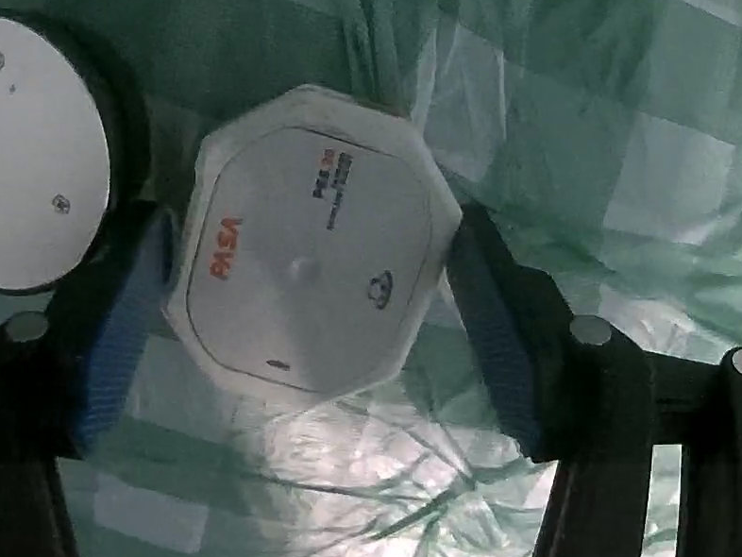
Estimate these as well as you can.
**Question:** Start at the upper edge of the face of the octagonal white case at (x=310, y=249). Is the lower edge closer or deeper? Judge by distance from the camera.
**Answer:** deeper

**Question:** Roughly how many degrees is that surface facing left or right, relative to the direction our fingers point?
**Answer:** left by 2°

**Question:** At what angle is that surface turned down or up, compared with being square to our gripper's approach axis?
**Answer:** up by 12°

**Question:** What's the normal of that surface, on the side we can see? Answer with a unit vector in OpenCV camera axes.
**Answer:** x=0.07, y=0.39, z=-0.92

